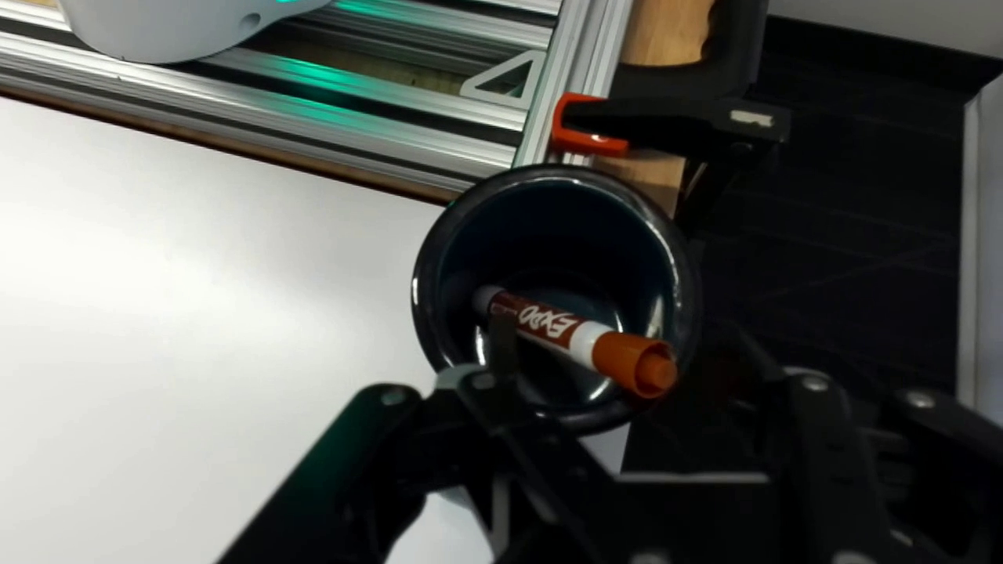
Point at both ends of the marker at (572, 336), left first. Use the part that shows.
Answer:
(475, 290) and (674, 385)
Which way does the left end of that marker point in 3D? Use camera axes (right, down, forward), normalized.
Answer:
(-0.50, -0.21, 0.84)
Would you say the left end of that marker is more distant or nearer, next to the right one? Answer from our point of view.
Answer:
More distant.
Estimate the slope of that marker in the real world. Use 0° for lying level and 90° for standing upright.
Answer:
45°.
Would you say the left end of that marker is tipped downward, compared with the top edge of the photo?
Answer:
No.
